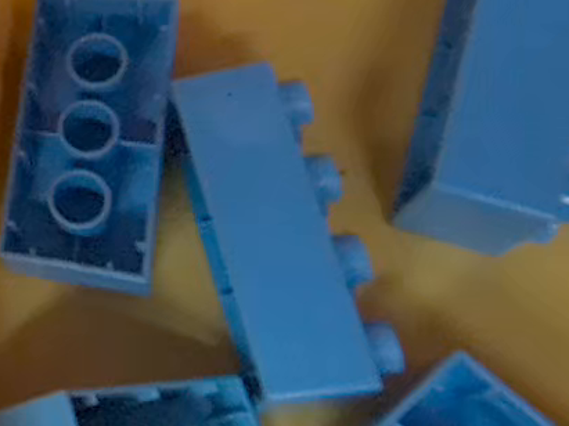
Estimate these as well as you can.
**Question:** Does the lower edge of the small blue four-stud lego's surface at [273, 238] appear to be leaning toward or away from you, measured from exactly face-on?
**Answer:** Toward me.

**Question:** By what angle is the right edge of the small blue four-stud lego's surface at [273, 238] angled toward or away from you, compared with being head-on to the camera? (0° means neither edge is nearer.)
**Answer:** Away from me by 4 degrees.

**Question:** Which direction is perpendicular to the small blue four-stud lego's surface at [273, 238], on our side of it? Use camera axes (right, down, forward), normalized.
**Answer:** (0.08, -0.26, -0.96)

